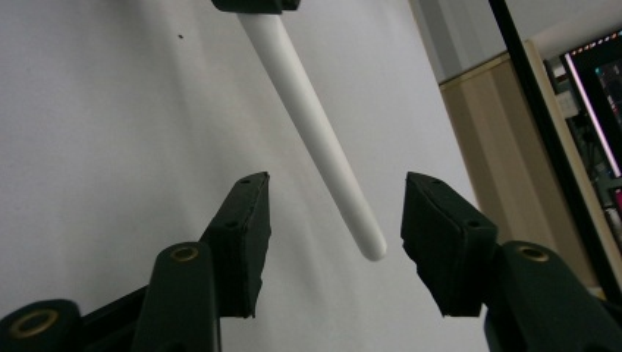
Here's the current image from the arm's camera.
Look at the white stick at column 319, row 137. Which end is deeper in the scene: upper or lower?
The lower end.
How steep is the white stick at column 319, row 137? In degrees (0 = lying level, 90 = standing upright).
7°.
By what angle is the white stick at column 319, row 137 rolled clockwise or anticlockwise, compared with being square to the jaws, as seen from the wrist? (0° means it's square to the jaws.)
27° anticlockwise.
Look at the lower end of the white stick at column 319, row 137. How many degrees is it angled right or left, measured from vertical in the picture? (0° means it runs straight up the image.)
26° right.
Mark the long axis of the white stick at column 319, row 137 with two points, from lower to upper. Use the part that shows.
column 379, row 259 and column 254, row 6
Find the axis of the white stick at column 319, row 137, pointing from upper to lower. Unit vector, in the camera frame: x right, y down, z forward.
(0.44, 0.84, 0.32)
